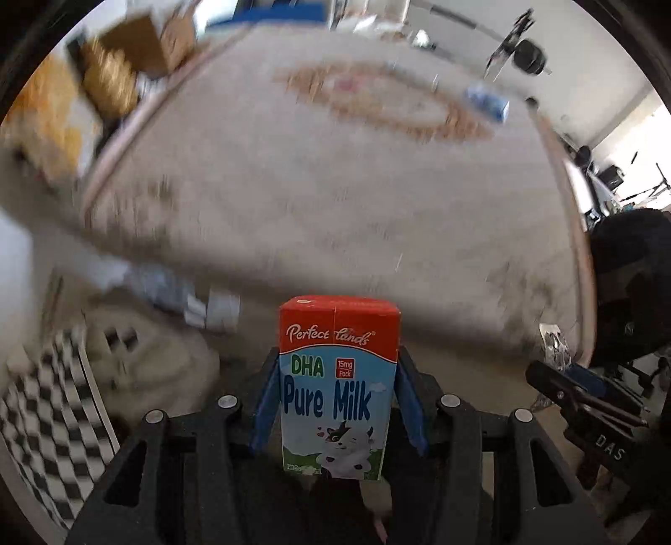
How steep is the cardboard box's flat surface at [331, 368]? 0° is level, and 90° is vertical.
16 deg
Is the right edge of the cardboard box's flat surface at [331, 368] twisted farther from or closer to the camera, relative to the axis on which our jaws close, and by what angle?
5 deg closer to the camera
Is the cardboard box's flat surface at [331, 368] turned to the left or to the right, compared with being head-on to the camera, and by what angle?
6 deg to the left
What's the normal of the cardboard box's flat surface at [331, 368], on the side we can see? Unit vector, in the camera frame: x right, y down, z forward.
(-0.09, -0.08, -0.99)
